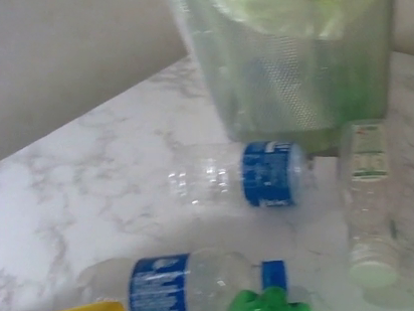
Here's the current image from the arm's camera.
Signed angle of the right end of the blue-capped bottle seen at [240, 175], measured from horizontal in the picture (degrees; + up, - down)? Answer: 0
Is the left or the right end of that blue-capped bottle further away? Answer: left
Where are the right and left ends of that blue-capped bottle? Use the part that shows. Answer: [306, 174] and [169, 175]
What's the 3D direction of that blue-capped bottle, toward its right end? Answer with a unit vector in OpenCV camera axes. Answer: [0.89, -0.02, -0.46]
